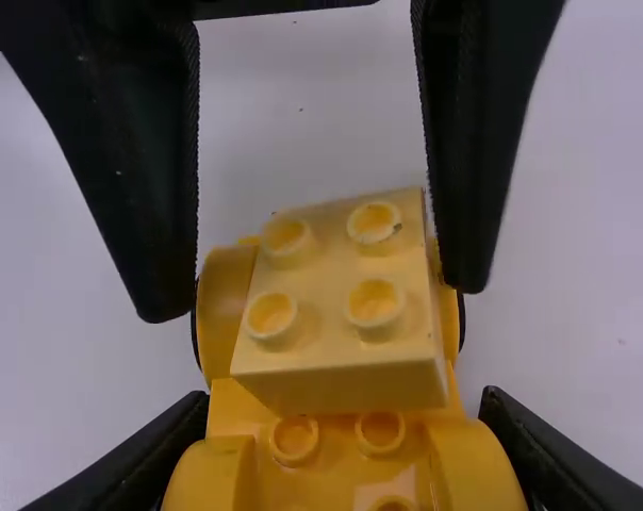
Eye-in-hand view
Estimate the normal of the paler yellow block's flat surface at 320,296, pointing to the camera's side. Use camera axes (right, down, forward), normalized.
(-0.30, -0.57, -0.77)
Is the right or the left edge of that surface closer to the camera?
the right edge
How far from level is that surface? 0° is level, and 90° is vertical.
14 deg
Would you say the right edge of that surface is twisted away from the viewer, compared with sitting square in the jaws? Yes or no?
no
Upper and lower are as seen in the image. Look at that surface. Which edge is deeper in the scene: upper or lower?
the upper edge
